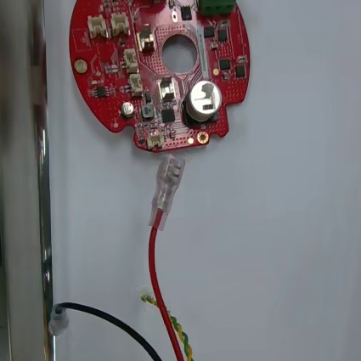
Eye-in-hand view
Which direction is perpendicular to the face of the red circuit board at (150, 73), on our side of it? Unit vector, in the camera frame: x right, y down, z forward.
x=0.14, y=-0.06, z=-0.99

